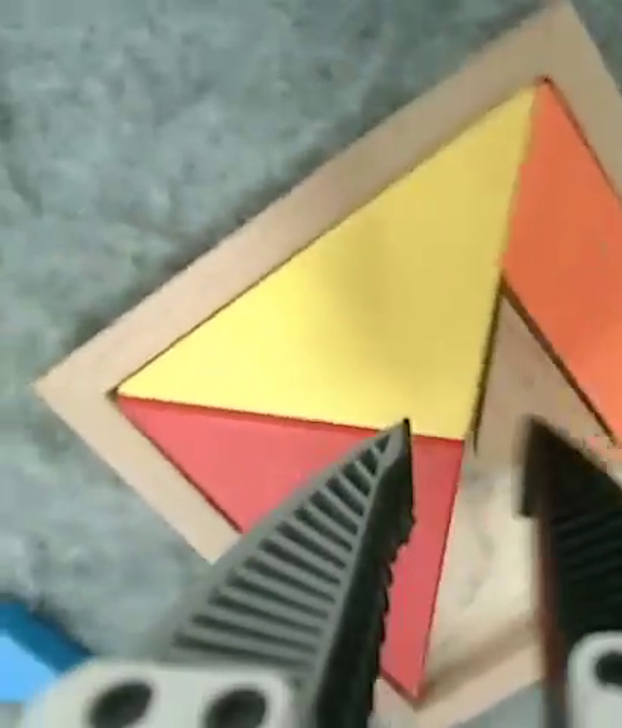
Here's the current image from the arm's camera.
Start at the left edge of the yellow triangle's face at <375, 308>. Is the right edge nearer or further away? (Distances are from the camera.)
nearer
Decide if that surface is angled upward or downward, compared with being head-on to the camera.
downward
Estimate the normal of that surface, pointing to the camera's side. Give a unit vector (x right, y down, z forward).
(-0.22, 0.33, -0.92)
